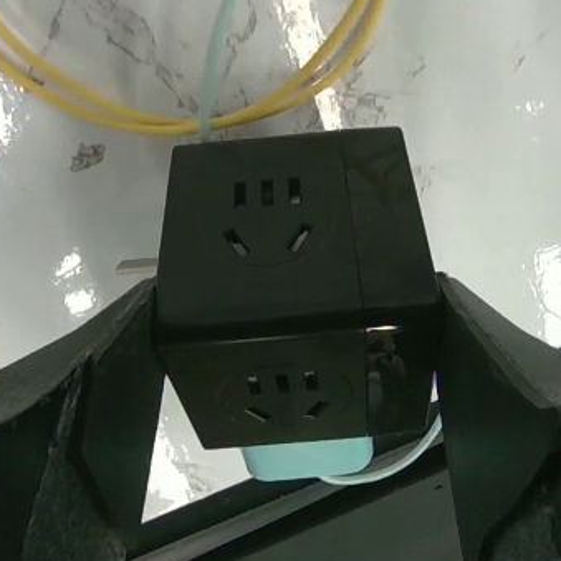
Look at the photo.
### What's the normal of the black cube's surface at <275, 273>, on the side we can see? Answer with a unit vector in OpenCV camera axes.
(-0.07, -0.58, -0.81)

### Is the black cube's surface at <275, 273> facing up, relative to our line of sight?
yes

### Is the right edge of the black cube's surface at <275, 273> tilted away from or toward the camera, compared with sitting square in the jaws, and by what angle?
toward by 2°

